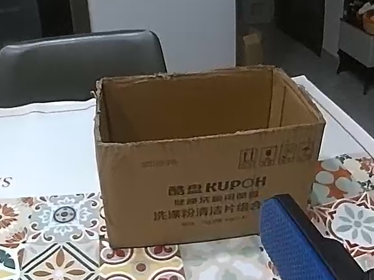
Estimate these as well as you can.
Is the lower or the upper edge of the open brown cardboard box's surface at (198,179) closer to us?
Upper.
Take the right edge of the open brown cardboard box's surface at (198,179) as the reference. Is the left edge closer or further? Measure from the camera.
Closer.
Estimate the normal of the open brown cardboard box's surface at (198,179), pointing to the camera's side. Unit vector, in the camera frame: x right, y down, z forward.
[0.15, 0.56, -0.81]
